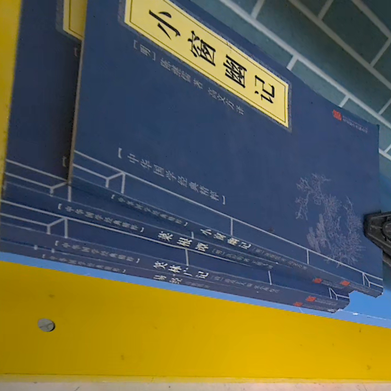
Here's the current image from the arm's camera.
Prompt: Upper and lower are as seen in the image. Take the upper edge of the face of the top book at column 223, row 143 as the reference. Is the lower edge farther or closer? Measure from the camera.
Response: Closer.

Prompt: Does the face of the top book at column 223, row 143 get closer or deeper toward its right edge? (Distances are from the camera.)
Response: Deeper.

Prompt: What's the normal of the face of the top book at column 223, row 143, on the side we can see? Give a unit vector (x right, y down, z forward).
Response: (0.41, -0.49, -0.77)

